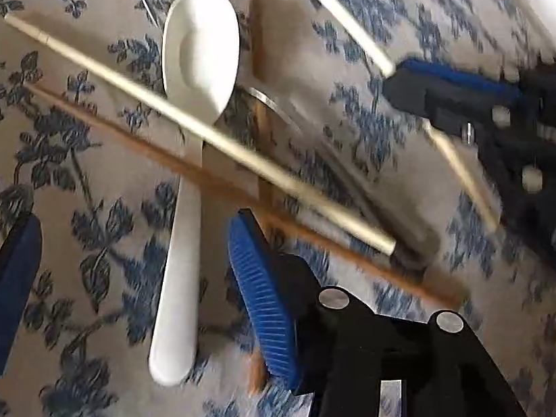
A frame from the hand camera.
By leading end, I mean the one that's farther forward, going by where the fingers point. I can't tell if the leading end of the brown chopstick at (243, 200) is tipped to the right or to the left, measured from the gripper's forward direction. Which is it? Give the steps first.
Ends: left (28, 83); right (457, 309)
Axis, right to left (right, down, forward): [-0.87, -0.46, -0.20]
Fingers: [-0.32, -0.47, 0.82]
Result: left
